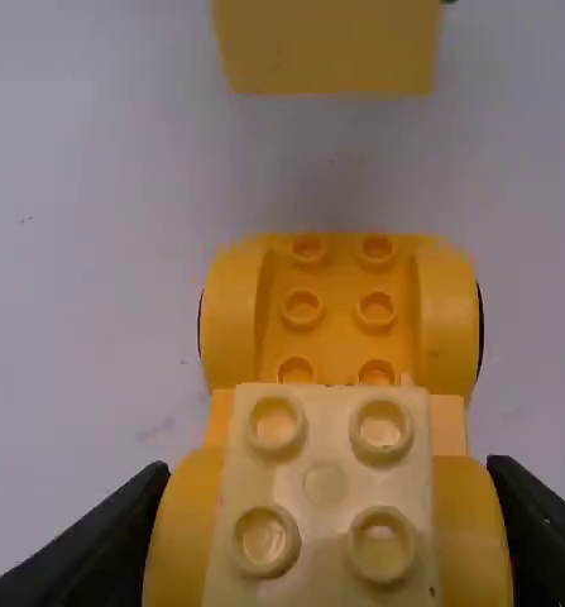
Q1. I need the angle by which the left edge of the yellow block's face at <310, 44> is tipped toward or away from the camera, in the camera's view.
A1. away from the camera by 4°

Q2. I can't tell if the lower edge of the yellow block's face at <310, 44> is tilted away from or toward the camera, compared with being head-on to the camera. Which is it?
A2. away from the camera

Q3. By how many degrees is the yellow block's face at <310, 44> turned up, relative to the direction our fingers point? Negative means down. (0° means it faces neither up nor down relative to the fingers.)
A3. -25

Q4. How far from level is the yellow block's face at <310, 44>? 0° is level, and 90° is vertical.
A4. 83°

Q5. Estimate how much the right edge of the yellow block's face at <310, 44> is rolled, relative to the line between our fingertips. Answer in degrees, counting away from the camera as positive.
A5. -2

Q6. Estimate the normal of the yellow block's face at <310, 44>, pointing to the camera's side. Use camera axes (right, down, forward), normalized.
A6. (-0.09, 0.77, -0.63)

